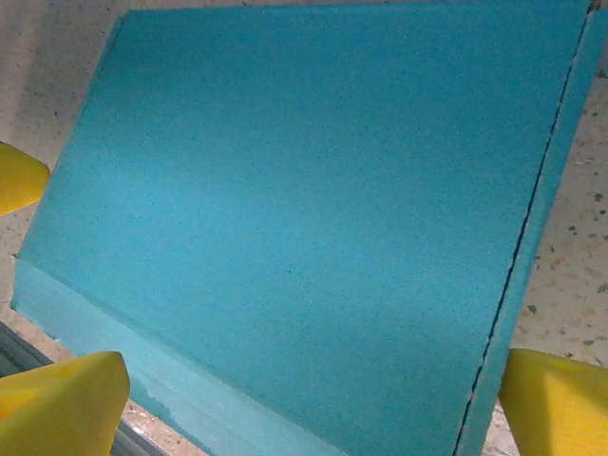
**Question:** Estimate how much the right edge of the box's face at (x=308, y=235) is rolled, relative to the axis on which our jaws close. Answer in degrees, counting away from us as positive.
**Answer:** -23

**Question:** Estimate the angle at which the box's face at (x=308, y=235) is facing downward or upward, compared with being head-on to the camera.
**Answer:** upward by 16°

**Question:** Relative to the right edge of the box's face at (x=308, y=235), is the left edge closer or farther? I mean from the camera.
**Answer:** farther

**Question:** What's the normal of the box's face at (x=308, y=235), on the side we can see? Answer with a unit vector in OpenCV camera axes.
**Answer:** x=-0.41, y=-0.27, z=-0.87

